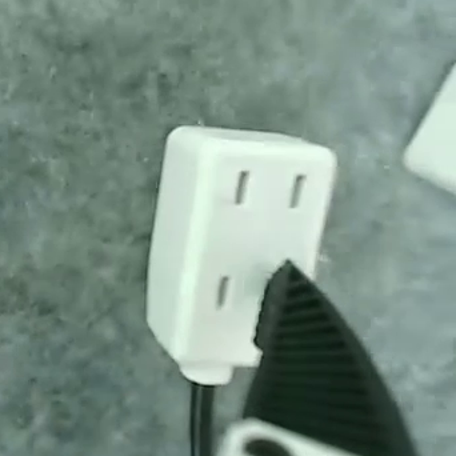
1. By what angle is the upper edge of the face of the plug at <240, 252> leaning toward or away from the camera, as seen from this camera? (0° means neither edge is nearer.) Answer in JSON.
{"direction": "toward", "degrees": 18}
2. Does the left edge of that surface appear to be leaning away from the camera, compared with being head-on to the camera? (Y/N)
N
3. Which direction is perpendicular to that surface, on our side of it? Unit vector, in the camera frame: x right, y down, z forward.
(0.43, 0.24, -0.87)
